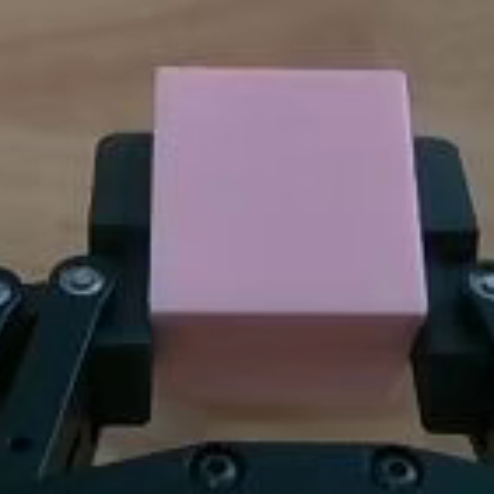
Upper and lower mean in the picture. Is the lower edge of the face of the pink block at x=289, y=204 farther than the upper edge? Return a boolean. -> false
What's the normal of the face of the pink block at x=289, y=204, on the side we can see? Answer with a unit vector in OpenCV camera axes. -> [-0.01, -0.53, -0.85]
